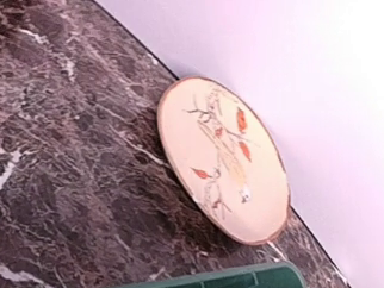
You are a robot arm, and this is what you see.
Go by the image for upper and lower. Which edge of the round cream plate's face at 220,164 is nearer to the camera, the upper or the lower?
lower
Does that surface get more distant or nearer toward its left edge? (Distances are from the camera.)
nearer
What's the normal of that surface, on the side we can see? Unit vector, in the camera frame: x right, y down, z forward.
(0.65, -0.46, -0.60)
